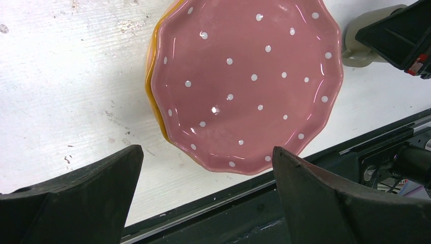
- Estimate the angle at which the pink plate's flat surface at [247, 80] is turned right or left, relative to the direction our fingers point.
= right by 19 degrees
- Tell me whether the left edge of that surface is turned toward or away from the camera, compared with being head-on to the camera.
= toward the camera
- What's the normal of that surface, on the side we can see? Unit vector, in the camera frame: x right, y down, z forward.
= (0.27, 0.28, -0.92)
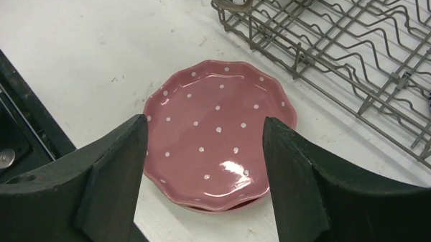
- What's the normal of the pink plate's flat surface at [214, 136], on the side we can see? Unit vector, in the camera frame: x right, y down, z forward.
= (-0.16, -0.42, -0.89)
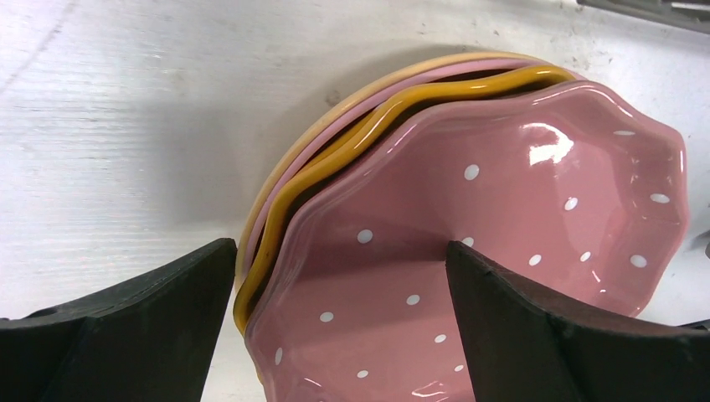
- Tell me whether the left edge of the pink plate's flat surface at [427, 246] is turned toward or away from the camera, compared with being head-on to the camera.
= toward the camera
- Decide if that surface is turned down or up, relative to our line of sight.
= down
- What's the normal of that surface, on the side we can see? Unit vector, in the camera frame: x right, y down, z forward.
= (0.26, 0.46, -0.85)
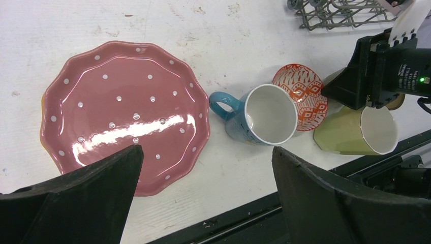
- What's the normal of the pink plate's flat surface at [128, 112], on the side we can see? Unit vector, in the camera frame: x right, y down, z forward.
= (0.27, -0.15, -0.95)
